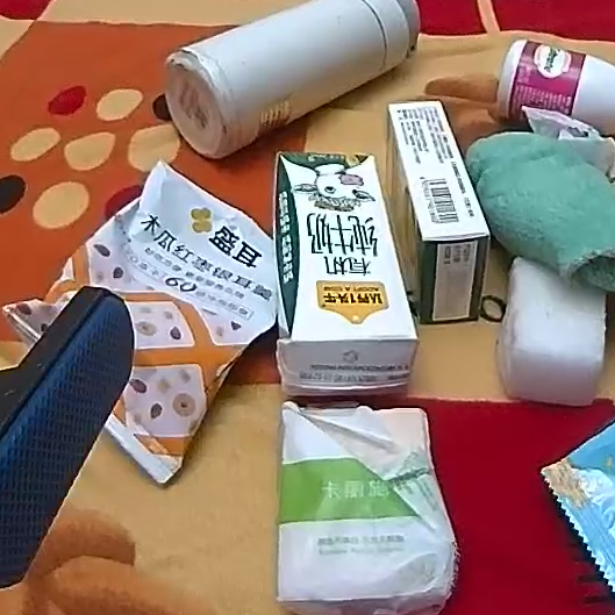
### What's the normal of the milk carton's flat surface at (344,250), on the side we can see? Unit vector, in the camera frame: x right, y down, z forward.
(0.10, -0.69, -0.72)

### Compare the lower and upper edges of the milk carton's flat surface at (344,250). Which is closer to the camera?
The lower edge.

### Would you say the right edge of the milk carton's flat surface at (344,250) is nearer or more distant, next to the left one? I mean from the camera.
More distant.

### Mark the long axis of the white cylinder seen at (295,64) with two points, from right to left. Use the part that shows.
(418,7) and (173,123)

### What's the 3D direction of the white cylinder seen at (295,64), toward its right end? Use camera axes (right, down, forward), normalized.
(0.71, -0.54, 0.45)

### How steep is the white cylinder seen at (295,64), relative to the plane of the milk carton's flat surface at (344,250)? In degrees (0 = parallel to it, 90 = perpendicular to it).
7 degrees.

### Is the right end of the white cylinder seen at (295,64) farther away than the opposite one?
Yes.

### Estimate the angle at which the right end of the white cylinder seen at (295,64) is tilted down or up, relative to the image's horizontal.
25 degrees up.

